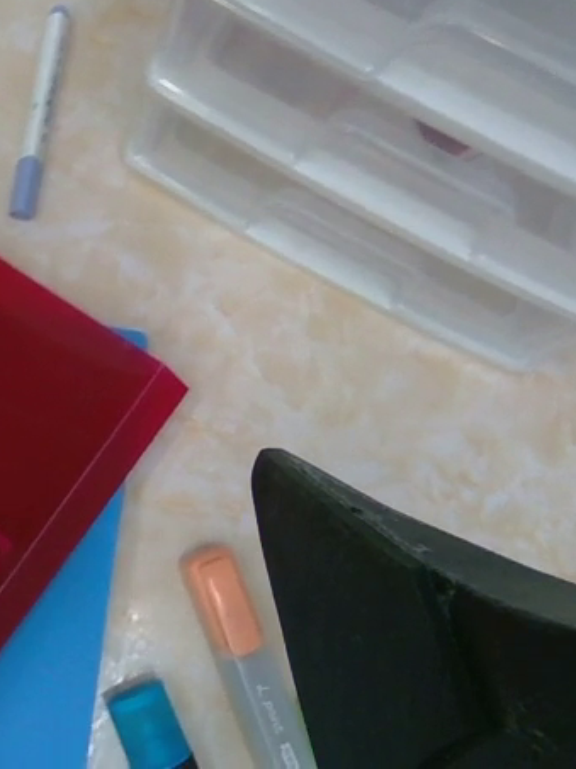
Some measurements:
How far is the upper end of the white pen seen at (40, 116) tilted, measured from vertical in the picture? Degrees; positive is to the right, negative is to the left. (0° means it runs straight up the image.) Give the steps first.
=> Ends: upper (61, 5); lower (20, 219)
Result: 11
